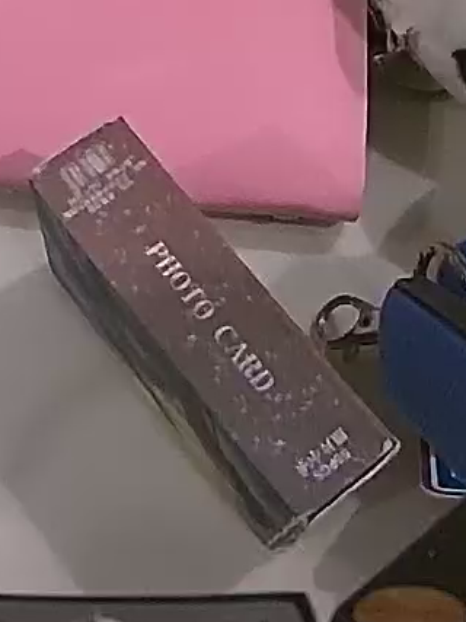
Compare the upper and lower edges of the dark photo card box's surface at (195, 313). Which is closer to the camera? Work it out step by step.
Normal (right, down, forward): x=0.07, y=-0.32, z=-0.95
Result: The lower edge.

